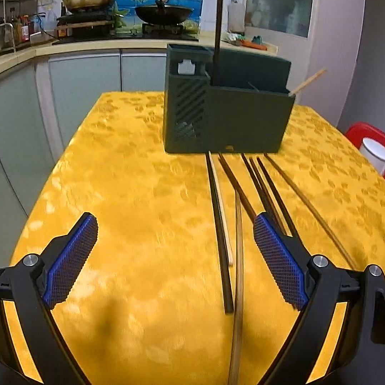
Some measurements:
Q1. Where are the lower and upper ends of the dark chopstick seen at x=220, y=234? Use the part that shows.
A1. x=229, y=313 and x=207, y=153

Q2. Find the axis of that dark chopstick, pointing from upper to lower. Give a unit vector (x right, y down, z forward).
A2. x=0.04, y=0.69, z=-0.72

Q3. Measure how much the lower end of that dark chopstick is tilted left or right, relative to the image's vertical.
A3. right by 8°

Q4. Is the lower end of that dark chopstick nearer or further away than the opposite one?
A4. nearer

